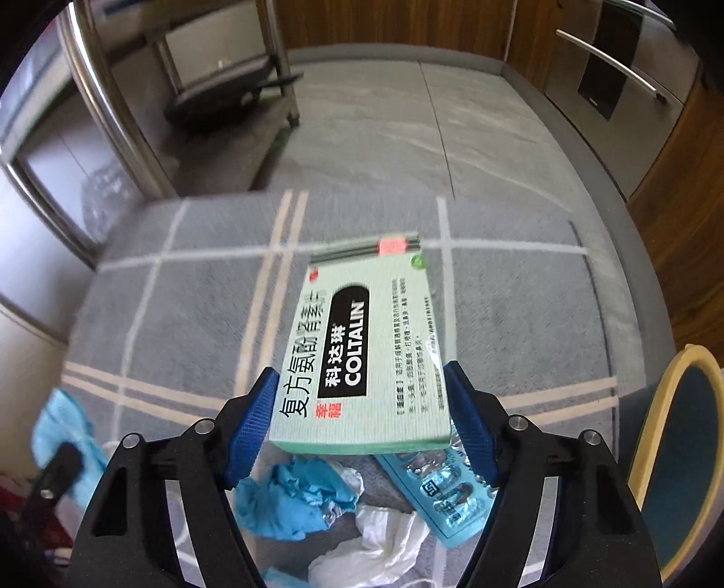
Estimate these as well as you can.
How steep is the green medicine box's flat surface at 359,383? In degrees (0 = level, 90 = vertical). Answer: 15°.
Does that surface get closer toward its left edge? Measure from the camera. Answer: Nope.
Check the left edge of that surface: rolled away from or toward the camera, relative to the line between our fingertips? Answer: Away.
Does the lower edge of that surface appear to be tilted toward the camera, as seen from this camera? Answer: Yep.
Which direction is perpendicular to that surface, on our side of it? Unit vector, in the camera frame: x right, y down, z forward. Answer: [-0.14, -0.65, -0.75]
